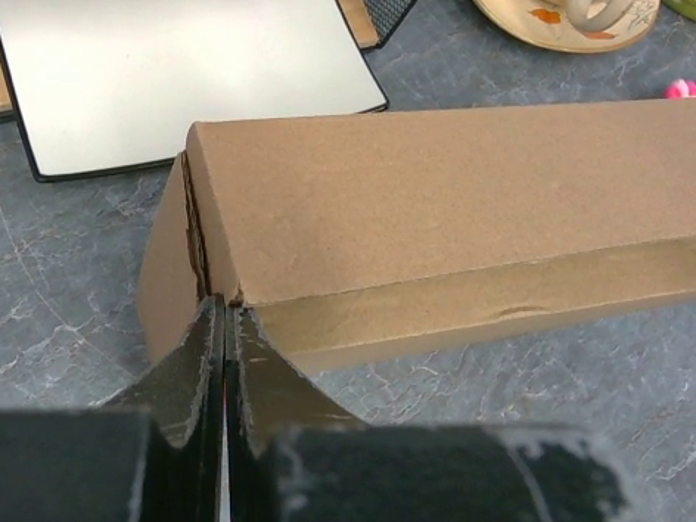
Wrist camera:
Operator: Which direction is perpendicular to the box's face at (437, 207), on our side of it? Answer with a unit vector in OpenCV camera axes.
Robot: [0.36, -0.46, -0.81]
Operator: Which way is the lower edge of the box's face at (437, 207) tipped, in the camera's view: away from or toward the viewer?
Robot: Toward
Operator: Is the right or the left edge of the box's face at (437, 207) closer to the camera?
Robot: Left
